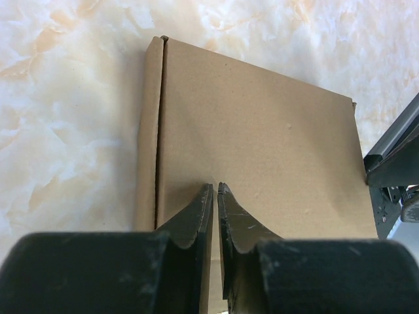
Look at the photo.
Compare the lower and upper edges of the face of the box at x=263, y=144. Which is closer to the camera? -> the lower edge
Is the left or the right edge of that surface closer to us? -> the left edge
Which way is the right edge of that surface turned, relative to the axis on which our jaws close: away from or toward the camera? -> away from the camera
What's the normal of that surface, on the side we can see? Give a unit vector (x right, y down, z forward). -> [0.46, -0.17, -0.87]
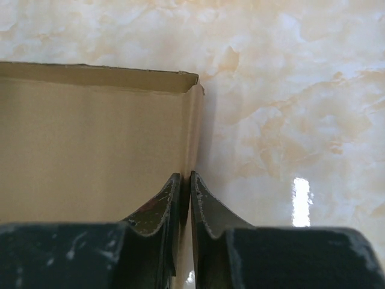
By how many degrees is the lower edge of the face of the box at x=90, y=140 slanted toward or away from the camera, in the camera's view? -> toward the camera by 6°
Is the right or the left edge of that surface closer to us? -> the right edge
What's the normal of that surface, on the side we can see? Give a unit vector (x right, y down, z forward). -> [-0.12, -0.08, -0.99]
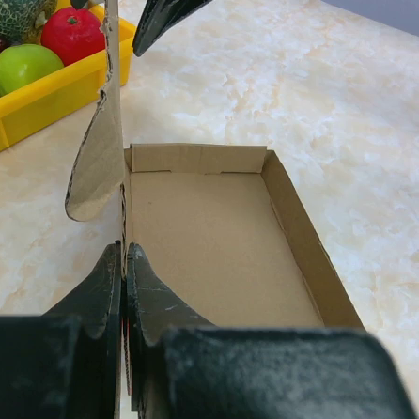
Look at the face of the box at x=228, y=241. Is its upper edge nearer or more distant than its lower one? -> more distant
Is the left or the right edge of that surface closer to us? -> the left edge
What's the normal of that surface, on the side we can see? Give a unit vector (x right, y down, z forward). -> [0.22, -0.59, -0.78]
